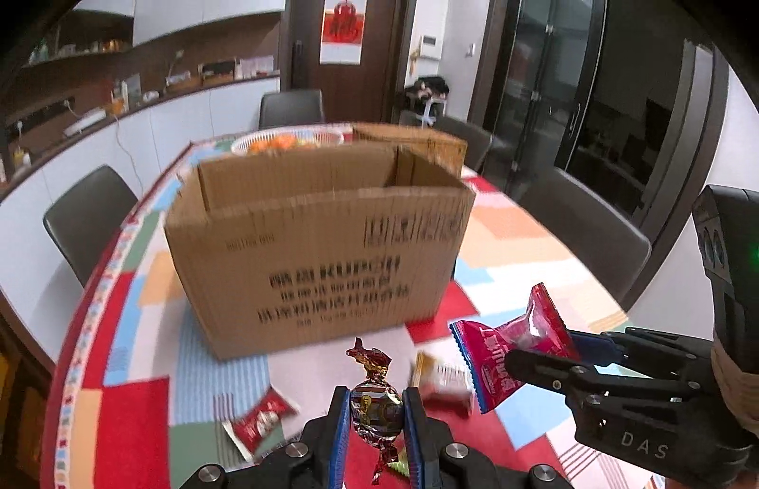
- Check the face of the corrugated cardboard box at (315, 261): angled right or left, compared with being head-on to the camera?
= right
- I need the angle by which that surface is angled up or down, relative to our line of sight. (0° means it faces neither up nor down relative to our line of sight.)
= 37 degrees down
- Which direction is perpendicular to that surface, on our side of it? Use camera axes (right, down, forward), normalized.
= x=0.34, y=0.55, z=-0.76
